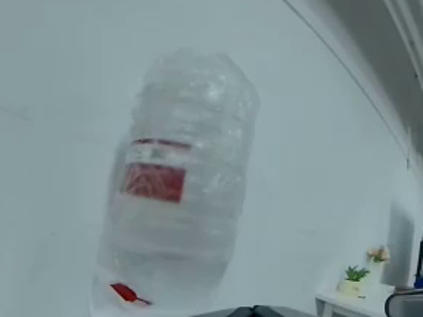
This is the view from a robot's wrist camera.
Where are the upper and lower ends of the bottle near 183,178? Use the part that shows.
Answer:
212,52 and 164,307
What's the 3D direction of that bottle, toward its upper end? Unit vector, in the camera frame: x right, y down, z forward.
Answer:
x=0.18, y=-0.96, z=0.19
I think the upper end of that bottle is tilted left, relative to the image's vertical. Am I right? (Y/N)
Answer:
N
